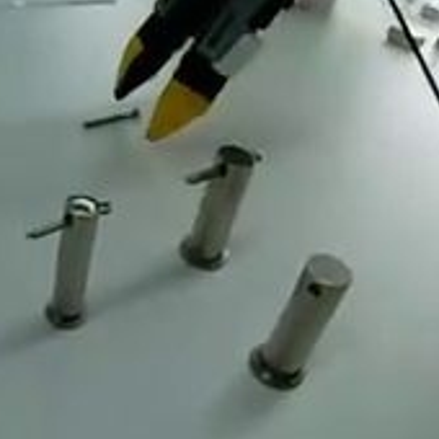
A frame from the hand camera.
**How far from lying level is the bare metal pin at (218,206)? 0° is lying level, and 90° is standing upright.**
87 degrees

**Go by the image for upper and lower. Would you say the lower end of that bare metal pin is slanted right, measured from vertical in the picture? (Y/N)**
N

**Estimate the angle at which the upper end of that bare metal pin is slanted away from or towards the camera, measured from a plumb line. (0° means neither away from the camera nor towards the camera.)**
2 degrees towards

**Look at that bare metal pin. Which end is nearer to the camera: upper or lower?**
Upper

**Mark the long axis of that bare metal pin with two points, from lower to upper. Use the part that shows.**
(198,267) and (238,145)

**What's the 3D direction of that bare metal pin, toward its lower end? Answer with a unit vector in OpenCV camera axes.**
[-0.25, 0.76, 0.60]

